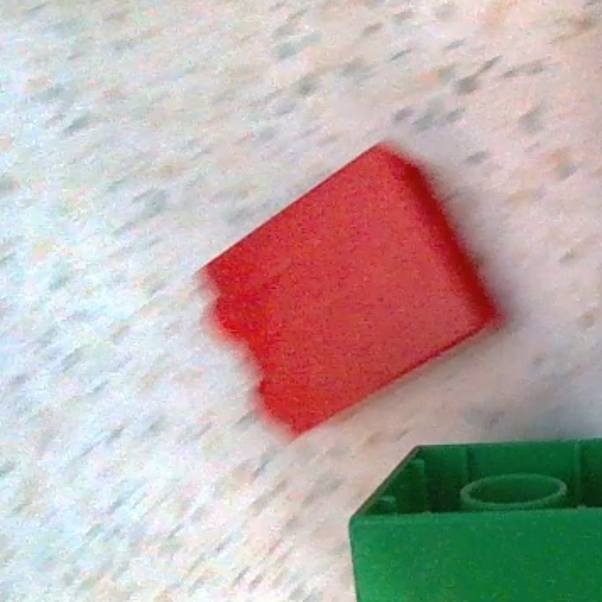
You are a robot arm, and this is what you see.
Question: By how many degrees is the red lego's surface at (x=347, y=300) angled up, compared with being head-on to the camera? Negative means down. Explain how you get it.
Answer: Normal (right, down, forward): [-0.52, 0.01, -0.85]
Result: -1

